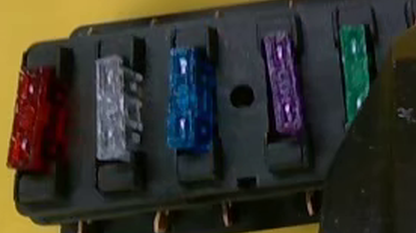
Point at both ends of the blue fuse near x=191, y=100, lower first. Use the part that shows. x=188, y=153 and x=195, y=48
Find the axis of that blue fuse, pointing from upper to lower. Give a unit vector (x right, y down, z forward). x=-0.02, y=0.97, z=-0.23
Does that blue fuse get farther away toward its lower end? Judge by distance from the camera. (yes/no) No
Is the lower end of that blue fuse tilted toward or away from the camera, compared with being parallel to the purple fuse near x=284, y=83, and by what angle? Toward by 1°
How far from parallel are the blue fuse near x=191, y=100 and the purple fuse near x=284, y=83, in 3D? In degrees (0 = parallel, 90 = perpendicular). 9°
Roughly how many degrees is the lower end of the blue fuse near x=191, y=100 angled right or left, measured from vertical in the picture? Left by 4°
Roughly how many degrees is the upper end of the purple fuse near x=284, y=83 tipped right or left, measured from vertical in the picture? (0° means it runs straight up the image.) Left by 9°
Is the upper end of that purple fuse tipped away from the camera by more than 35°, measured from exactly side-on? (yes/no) No
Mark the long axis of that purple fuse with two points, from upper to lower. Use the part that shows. x=275, y=32 and x=292, y=135
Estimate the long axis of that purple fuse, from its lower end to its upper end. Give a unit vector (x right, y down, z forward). x=-0.13, y=-0.97, z=0.21
